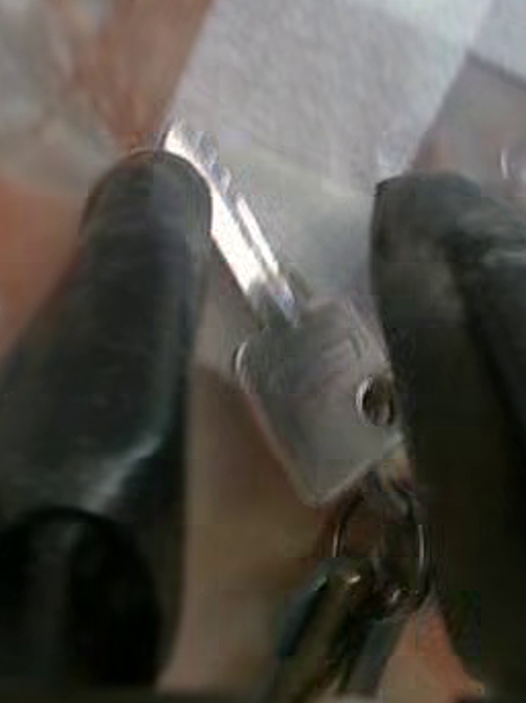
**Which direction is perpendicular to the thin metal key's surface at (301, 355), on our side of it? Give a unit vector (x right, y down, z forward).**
(-0.17, 0.30, -0.94)

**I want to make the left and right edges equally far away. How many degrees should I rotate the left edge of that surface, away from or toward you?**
Turn it toward me by 7°

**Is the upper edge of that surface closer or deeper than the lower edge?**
Closer

